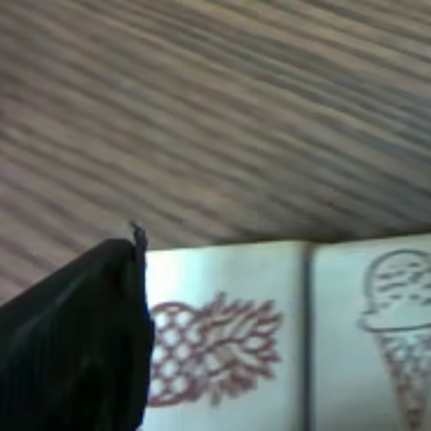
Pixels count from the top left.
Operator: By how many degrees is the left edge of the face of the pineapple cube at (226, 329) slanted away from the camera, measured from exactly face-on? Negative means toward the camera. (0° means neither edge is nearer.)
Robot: 25
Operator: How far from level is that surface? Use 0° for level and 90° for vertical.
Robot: 1 degree
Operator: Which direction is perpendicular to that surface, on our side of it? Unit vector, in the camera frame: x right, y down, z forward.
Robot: x=-0.44, y=-0.13, z=-0.89
